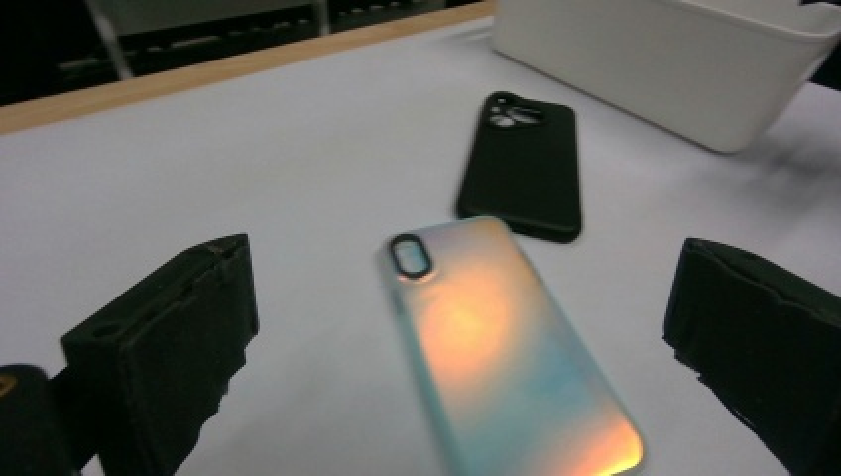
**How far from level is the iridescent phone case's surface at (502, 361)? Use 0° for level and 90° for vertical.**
1°

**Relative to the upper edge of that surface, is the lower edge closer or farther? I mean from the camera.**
closer

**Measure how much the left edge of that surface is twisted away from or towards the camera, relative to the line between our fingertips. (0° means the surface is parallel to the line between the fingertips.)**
towards by 3°

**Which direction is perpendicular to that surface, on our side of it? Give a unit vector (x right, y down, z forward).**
(0.05, -0.70, -0.71)

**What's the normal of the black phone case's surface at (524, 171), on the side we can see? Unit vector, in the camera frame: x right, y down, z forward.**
(0.06, -0.70, -0.71)

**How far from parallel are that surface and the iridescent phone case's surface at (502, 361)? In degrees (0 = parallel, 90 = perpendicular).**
1°

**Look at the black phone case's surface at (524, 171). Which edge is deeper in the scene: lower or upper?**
upper

